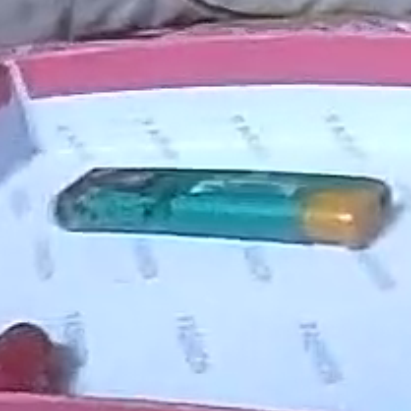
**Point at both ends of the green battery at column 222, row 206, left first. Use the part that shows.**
column 52, row 200 and column 392, row 221

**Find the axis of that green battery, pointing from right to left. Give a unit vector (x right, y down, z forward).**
x=-0.87, y=-0.06, z=0.49

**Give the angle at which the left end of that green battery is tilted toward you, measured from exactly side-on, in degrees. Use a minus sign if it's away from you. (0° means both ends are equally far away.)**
-29

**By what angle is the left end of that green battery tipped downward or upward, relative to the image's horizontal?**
up by 4°

